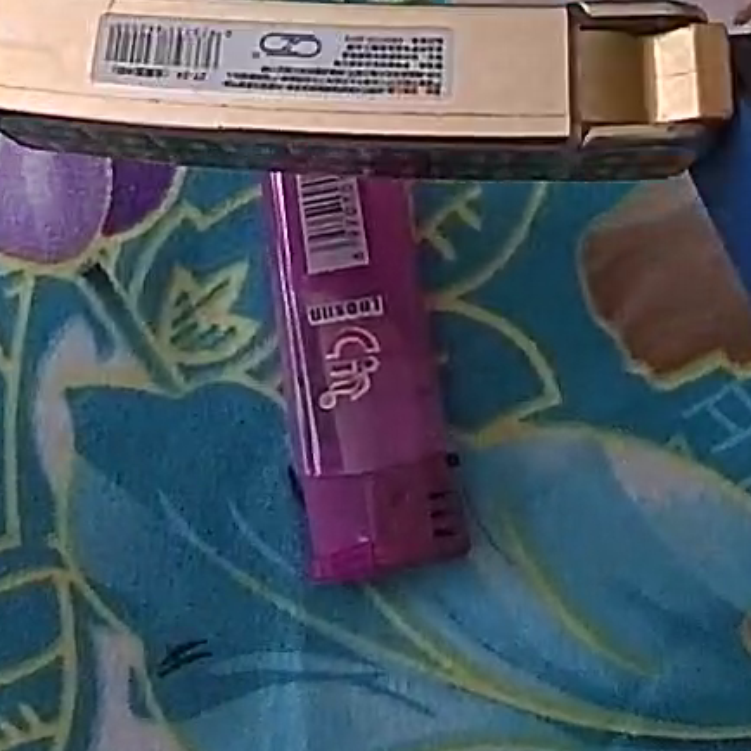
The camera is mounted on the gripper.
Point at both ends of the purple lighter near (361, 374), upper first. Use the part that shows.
(337, 166) and (387, 580)

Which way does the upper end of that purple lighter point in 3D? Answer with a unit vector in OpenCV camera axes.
x=-0.12, y=-0.98, z=0.13

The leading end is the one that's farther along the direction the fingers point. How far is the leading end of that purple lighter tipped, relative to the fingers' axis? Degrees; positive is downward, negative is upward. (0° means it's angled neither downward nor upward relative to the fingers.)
-34

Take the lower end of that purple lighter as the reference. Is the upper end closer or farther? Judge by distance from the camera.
farther

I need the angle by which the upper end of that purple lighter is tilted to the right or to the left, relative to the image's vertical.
left by 7°

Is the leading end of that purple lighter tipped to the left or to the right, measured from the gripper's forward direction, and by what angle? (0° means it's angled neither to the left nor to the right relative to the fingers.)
left by 7°

